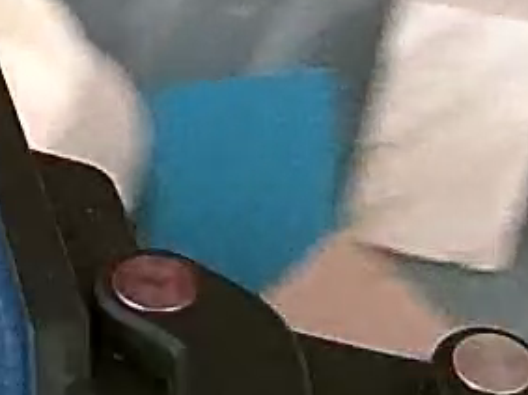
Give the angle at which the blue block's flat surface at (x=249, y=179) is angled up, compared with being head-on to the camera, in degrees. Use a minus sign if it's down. -12
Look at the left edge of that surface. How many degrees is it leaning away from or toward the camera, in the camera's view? 8 degrees toward the camera
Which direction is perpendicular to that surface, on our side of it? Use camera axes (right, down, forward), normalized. (0.15, 0.22, -0.96)
